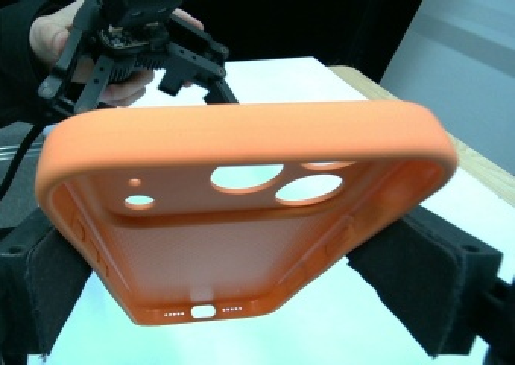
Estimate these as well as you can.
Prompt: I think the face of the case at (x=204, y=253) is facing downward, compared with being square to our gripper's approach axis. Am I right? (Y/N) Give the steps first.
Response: Normal (right, down, forward): x=0.19, y=0.83, z=-0.53
Fingers: x=-0.19, y=-0.30, z=0.94
Result: Y

